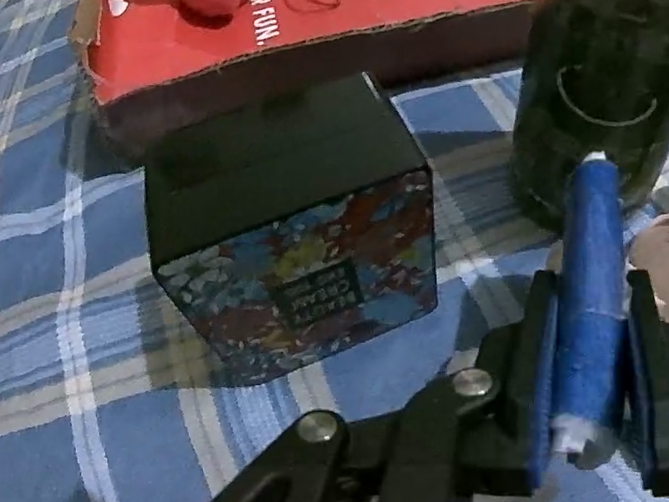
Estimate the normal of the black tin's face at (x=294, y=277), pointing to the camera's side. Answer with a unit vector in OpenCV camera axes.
x=0.32, y=0.74, z=-0.59
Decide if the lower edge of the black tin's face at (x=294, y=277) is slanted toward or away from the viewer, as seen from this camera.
away
